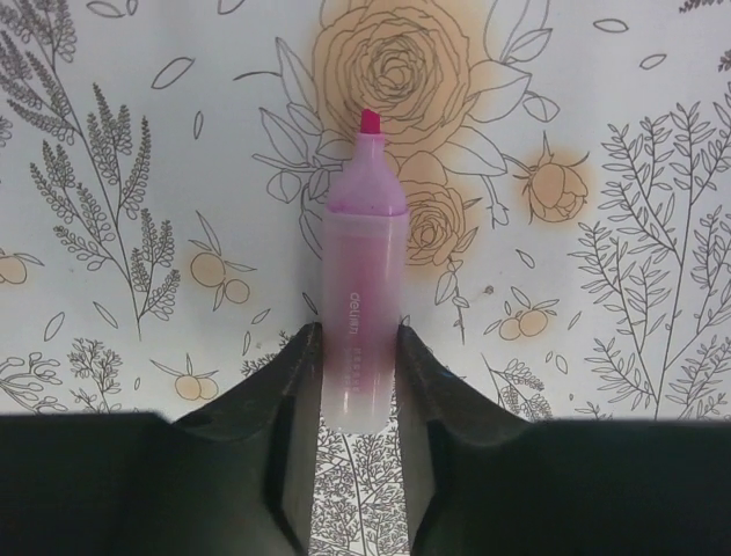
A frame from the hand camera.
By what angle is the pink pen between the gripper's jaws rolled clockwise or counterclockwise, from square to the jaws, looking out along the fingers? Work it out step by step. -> Ends: upper (x=372, y=110); lower (x=356, y=434)
Axis, lower to upper (right, down, forward): x=0.05, y=-0.92, z=-0.39
Fingers: x=0.00, y=-0.76, z=0.65
Result: 3° clockwise
